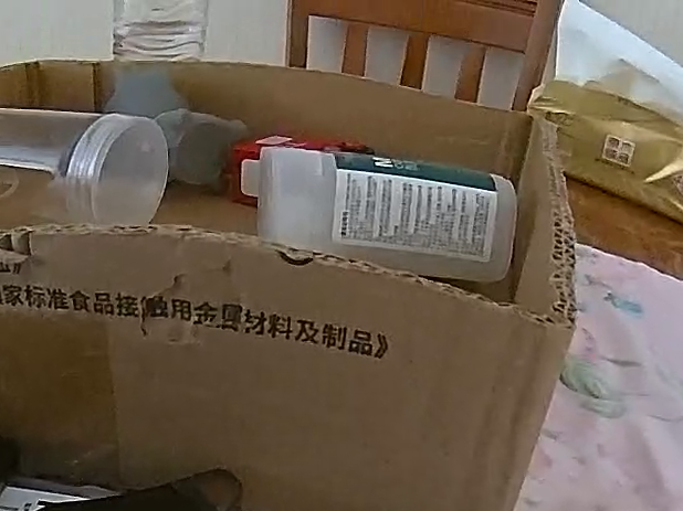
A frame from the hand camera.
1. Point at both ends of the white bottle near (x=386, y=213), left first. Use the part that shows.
(x=256, y=193) and (x=514, y=243)
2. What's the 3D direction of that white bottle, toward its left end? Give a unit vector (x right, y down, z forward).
x=-0.98, y=-0.15, z=-0.12
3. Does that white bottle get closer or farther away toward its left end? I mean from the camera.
closer
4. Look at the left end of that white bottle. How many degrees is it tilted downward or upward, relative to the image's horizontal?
11 degrees up
